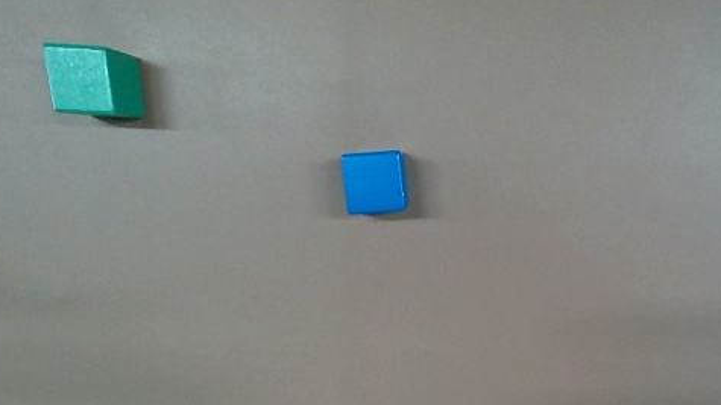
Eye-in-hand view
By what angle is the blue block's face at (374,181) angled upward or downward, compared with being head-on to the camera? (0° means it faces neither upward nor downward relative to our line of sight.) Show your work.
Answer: Normal (right, down, forward): x=-0.20, y=0.16, z=-0.97
Result: down by 7 degrees
